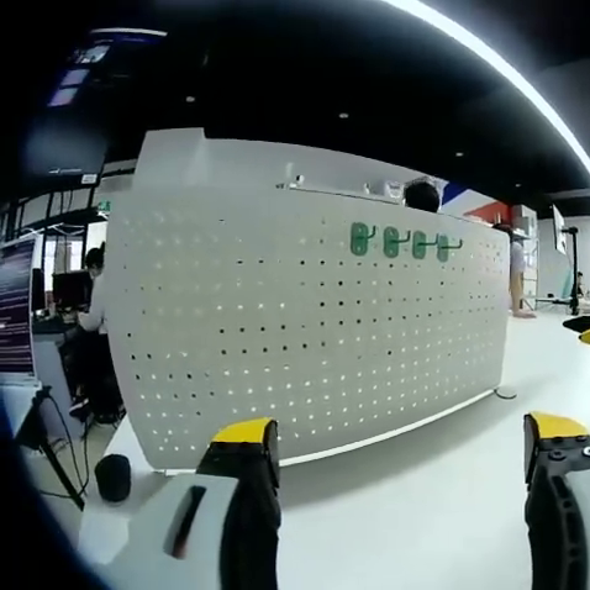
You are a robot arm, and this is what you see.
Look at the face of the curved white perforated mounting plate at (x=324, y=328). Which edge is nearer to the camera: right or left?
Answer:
the left edge
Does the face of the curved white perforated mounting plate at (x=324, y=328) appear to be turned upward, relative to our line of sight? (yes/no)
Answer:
no
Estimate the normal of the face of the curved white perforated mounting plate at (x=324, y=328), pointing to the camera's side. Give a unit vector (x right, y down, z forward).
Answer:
(0.21, 0.08, -0.97)
